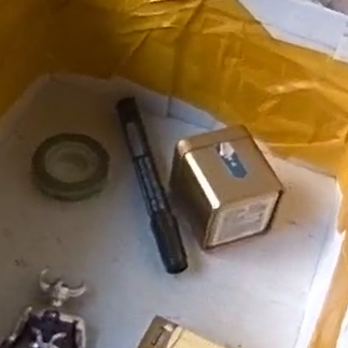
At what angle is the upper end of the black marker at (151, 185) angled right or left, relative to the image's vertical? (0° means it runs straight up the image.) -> 18 deg left.
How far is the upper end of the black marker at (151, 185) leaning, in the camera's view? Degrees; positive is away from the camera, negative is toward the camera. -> 38
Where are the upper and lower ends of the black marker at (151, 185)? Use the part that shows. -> (122, 97) and (178, 274)
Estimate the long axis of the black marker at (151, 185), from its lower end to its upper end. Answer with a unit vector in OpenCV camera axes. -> x=-0.26, y=-0.75, z=0.60
